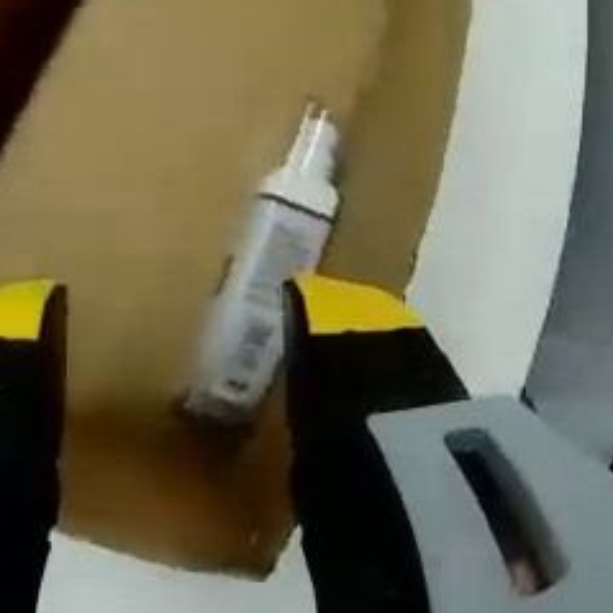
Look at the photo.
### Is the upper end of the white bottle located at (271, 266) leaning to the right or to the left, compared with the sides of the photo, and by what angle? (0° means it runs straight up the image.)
to the right by 21°

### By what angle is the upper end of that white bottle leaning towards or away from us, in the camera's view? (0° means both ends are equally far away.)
away from us by 8°

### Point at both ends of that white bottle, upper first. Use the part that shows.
(324, 108) and (208, 418)

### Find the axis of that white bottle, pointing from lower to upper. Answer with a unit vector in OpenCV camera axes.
(0.32, -0.95, 0.07)

